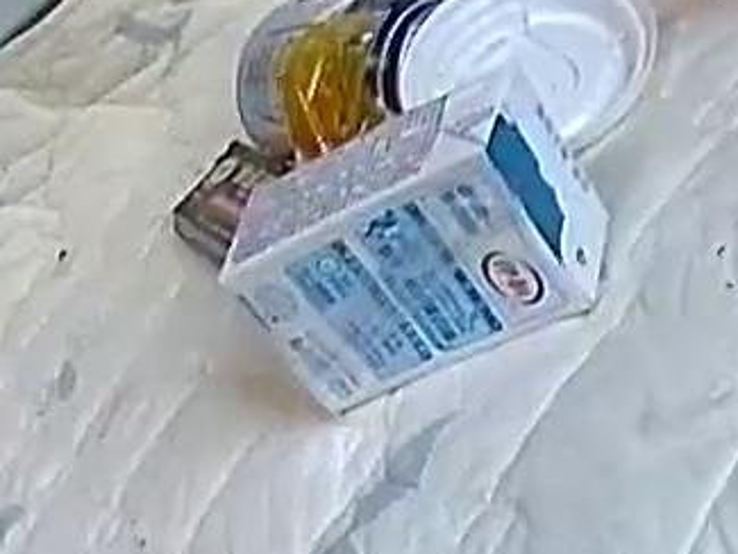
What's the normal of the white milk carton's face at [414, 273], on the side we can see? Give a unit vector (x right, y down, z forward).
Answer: [-0.22, 0.67, -0.71]
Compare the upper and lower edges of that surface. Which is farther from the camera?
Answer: the lower edge
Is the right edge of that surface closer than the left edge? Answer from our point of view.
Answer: yep
